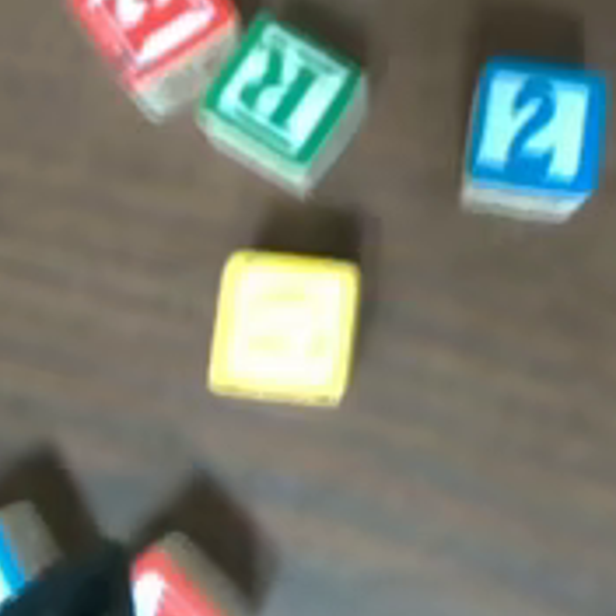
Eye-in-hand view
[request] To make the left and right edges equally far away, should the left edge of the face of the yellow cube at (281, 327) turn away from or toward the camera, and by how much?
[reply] turn it 6 degrees toward the camera
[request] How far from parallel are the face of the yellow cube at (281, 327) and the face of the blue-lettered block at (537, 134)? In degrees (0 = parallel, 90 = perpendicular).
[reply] 2 degrees
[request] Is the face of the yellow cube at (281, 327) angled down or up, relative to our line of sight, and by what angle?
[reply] 1 degree up
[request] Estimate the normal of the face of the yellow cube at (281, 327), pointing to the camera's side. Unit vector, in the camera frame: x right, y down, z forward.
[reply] (-0.09, -0.04, -1.00)
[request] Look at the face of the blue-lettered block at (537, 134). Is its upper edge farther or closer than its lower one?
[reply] farther
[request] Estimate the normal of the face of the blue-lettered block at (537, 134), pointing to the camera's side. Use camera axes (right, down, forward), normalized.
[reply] (-0.07, -0.08, -0.99)
